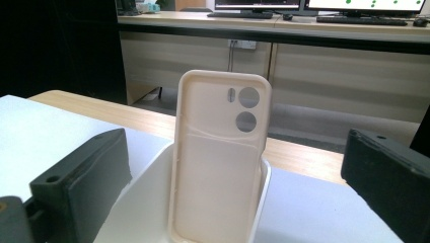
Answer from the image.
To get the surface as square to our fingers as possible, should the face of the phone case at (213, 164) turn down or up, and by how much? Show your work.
Normal (right, down, forward): x=-0.27, y=0.11, z=-0.96
Fingers: x=-0.01, y=-0.30, z=0.95
Result: Turn it 11 degrees down
